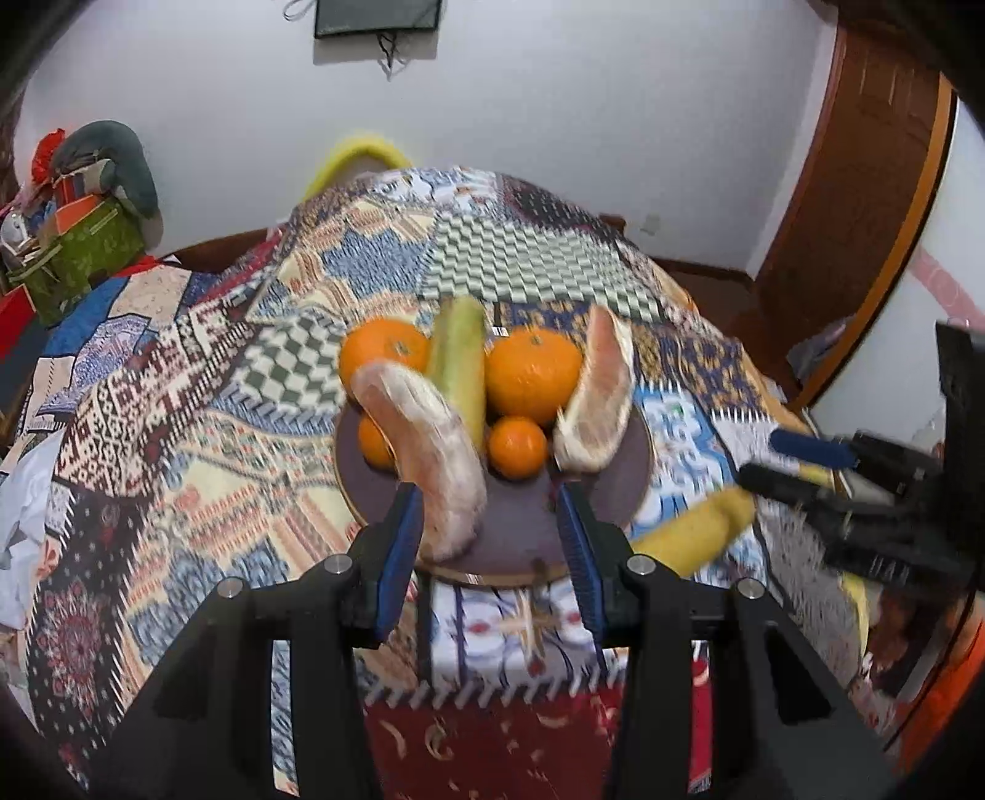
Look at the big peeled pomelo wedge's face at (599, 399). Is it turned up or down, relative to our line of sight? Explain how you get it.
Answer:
Normal (right, down, forward): [0.59, -0.20, -0.78]
Result: Up
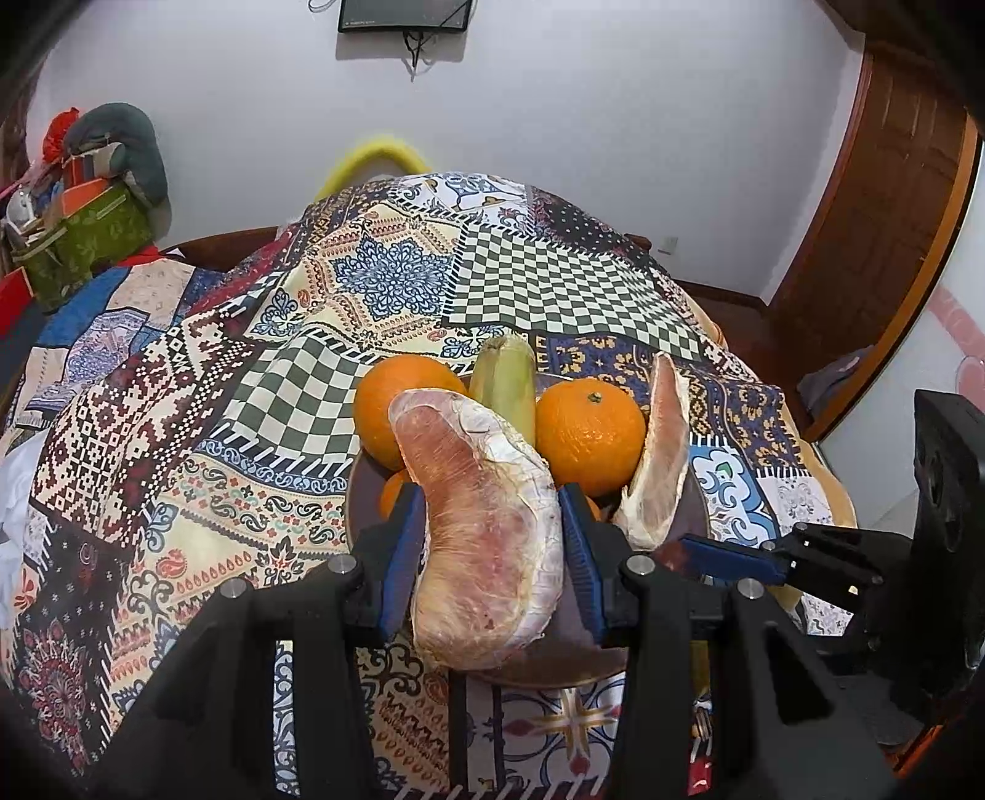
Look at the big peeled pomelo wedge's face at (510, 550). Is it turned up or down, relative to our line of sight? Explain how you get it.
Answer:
Normal (right, down, forward): [-0.18, -0.53, -0.83]
Result: Up
